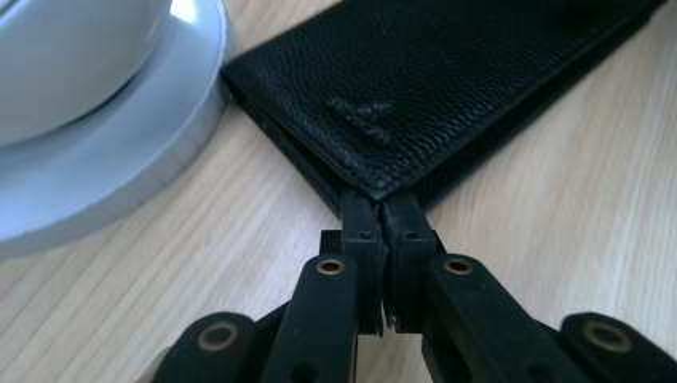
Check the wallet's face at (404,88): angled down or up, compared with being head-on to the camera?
up
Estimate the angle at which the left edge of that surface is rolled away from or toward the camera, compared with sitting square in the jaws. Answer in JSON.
{"direction": "away", "degrees": 2}
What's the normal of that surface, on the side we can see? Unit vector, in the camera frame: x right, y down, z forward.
(-0.04, -0.49, -0.87)
